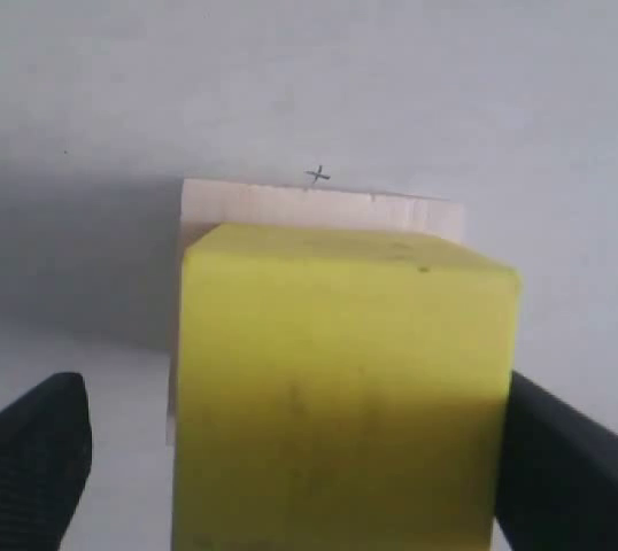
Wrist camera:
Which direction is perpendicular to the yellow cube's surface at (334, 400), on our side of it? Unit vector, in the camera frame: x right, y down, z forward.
[0.06, 0.14, -0.99]

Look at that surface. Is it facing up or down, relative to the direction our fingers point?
up

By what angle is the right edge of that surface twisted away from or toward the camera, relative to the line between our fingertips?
1° toward the camera

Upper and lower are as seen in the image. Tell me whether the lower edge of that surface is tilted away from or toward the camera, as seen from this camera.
away from the camera

